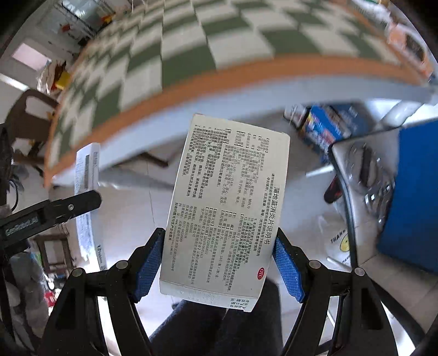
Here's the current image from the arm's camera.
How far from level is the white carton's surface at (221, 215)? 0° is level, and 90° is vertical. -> 14°
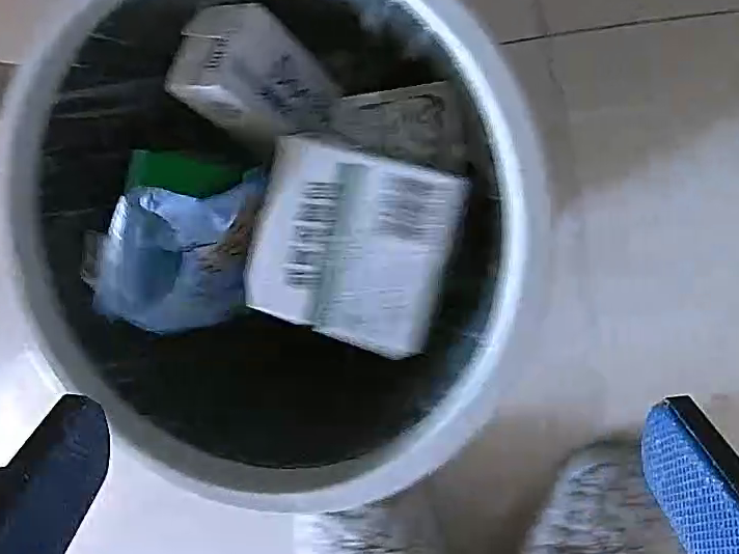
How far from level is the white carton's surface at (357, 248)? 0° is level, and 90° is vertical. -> 5°
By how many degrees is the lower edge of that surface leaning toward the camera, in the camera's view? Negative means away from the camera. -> -6
